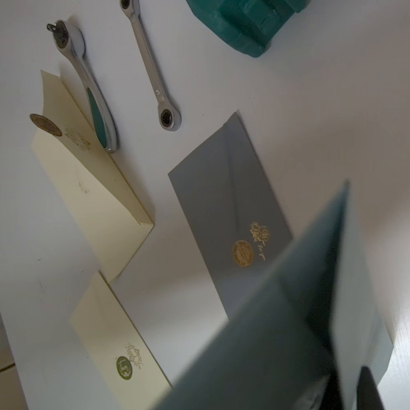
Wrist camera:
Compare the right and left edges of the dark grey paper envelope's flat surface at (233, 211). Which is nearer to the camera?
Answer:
Right.
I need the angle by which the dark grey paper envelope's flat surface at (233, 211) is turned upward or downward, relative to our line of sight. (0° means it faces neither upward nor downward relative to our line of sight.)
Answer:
4° down.
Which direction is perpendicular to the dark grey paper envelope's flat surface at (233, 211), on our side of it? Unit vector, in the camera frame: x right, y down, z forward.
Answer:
[-0.74, 0.04, -0.67]
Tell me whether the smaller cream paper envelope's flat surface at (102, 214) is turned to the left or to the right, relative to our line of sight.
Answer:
Left.
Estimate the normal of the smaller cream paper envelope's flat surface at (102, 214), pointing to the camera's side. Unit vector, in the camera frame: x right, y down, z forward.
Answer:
[-0.74, 0.06, -0.67]
